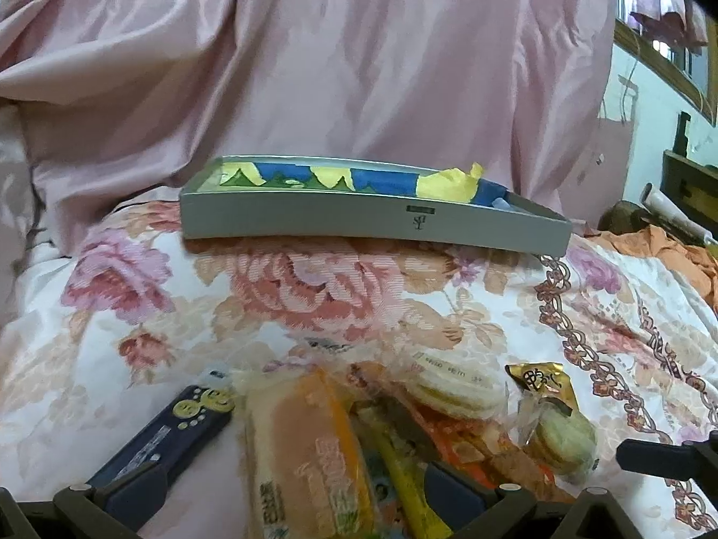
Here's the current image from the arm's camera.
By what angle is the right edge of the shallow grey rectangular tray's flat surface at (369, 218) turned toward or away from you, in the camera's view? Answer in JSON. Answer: {"direction": "away", "degrees": 13}
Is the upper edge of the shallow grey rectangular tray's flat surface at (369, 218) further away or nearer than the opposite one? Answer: nearer
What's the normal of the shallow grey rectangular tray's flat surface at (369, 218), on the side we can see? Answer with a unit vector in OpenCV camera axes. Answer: x=0.18, y=0.51, z=-0.84
